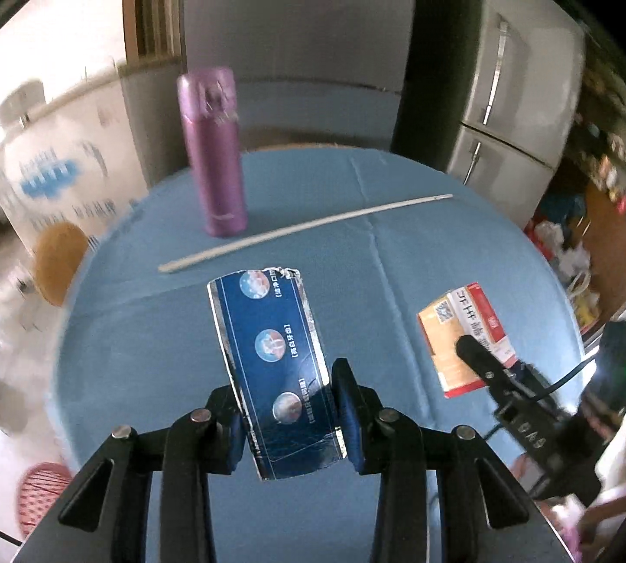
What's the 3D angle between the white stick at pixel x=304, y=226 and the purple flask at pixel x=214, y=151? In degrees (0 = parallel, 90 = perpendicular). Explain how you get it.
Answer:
Ends: right x=452, y=195; left x=159, y=272
Axis, left to right (right, down, forward): (0.87, -0.31, 0.38)
Other ends: upper x=203, y=69; lower x=230, y=235
Other axis, lower to upper: (0.07, -0.63, -0.78)
Result: 88 degrees
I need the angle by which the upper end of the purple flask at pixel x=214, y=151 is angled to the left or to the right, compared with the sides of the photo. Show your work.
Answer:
Ends: upper x=203, y=69; lower x=230, y=235
Result: left by 9 degrees
